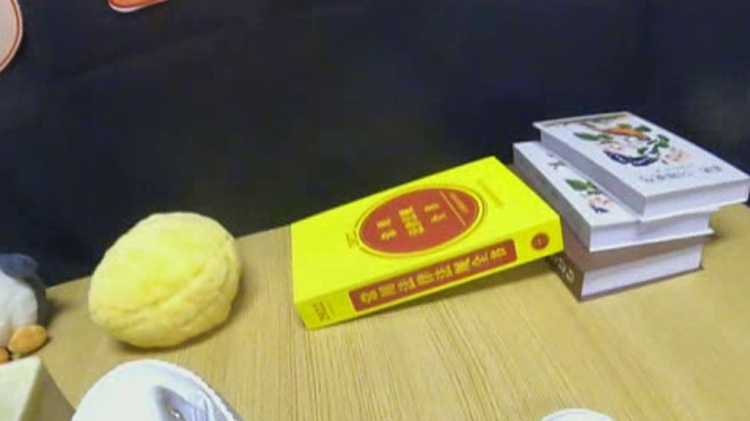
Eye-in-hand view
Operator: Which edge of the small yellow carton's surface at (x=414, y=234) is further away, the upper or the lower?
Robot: upper
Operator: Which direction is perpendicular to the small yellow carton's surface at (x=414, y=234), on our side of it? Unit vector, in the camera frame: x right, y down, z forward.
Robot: [-0.31, -0.83, -0.46]
